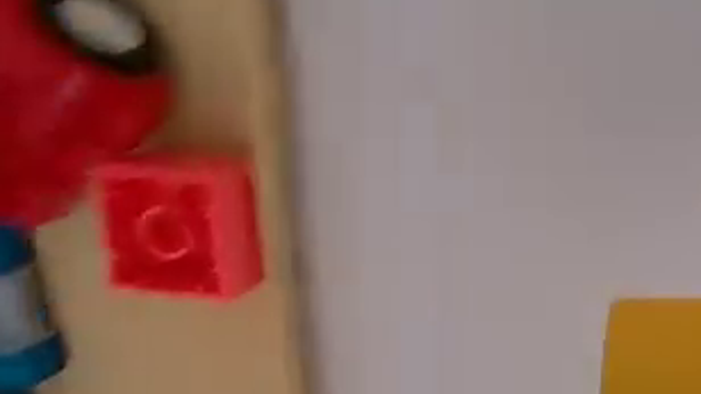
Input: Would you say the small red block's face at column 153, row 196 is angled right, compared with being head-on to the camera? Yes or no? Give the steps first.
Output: Normal (right, down, forward): (-0.51, 0.32, -0.80)
Result: no
